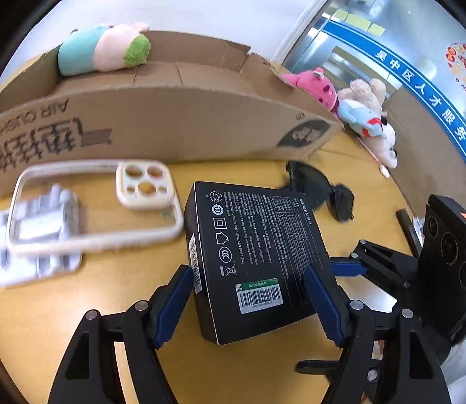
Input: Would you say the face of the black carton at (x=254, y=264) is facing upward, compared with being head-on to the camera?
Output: Yes.
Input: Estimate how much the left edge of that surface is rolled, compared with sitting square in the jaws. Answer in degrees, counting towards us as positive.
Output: 24
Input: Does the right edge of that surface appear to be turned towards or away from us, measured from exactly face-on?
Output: Away.
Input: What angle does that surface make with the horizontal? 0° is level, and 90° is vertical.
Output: 2°.
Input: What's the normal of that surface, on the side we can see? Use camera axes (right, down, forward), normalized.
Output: x=0.36, y=-0.50, z=-0.79
